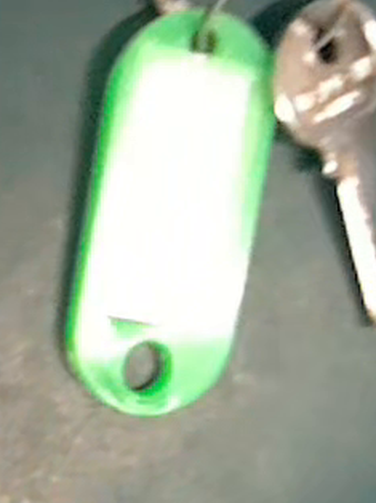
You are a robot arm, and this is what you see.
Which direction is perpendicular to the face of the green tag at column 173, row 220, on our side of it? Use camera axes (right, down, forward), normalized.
x=0.46, y=0.13, z=-0.88

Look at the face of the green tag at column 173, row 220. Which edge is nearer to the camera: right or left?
Left.

